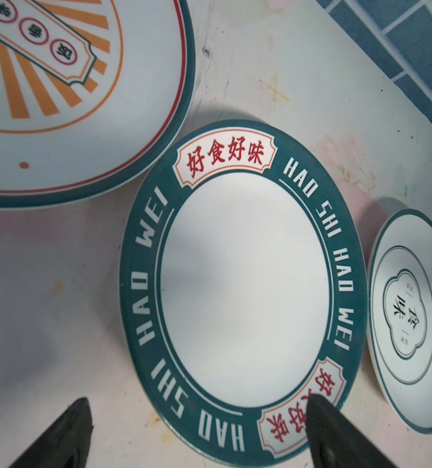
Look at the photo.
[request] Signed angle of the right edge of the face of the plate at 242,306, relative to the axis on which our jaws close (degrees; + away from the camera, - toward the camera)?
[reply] 28
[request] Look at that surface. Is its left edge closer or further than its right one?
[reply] Closer.
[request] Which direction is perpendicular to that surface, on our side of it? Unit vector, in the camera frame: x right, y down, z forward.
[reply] x=0.53, y=-0.17, z=-0.83
